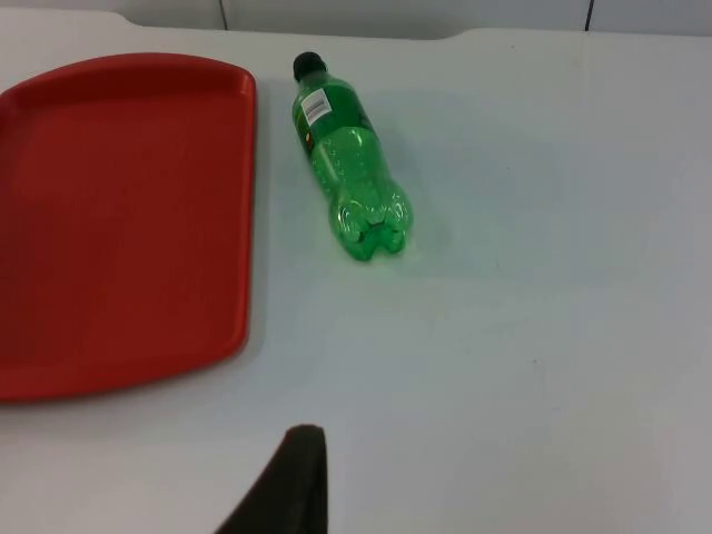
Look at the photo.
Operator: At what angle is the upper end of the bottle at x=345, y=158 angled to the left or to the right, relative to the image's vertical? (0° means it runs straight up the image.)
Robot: Left by 20°
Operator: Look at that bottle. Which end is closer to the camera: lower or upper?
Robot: Lower
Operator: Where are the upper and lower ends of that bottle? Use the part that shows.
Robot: x=306, y=51 and x=382, y=257
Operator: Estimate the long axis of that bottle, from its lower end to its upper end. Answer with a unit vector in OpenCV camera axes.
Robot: (-0.27, -0.79, 0.55)
